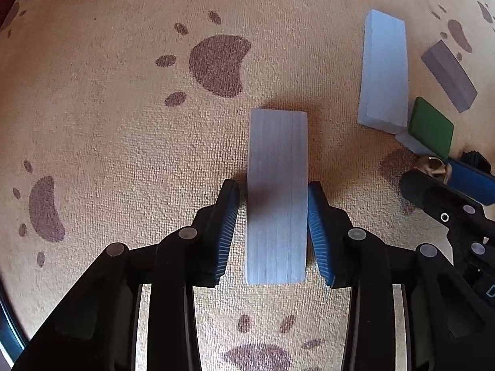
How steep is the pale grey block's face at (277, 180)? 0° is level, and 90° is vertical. 1 degree
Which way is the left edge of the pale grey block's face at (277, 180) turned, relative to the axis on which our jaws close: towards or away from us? Towards us
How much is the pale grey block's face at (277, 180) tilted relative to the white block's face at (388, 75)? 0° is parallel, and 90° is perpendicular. 4 degrees
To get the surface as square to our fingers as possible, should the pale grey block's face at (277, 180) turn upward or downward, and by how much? Turn it downward by 30 degrees
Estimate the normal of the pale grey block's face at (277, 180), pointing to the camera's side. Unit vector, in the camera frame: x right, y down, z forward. (0.07, 0.00, -1.00)
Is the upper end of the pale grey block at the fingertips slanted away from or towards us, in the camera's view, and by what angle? Towards us by 4 degrees
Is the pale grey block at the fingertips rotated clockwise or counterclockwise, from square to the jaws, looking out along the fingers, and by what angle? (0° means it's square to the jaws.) 0 degrees
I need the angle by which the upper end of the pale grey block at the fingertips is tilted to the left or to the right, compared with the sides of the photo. 0 degrees
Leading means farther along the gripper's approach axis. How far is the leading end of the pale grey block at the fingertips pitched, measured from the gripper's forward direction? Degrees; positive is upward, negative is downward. 61
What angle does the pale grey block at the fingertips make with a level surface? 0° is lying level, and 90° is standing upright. 2 degrees
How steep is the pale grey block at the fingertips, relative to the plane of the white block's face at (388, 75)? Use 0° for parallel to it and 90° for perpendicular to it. 2 degrees
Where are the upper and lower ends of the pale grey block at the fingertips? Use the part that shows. (277, 109) and (276, 285)
